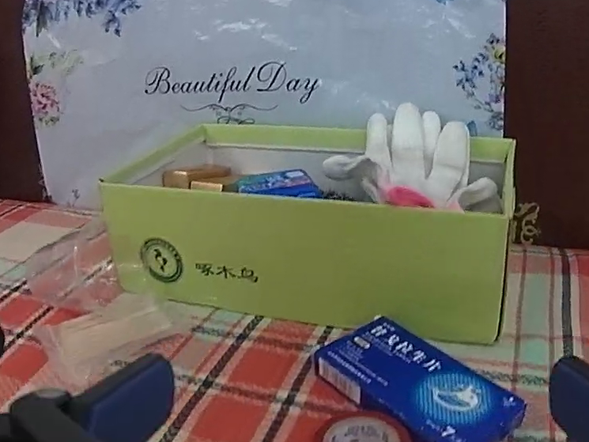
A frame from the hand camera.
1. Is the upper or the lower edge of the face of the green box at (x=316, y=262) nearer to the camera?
the upper edge
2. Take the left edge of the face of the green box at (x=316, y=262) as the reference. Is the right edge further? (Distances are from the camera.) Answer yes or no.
no
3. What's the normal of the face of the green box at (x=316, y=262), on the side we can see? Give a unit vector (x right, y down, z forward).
(-0.35, 0.42, -0.84)
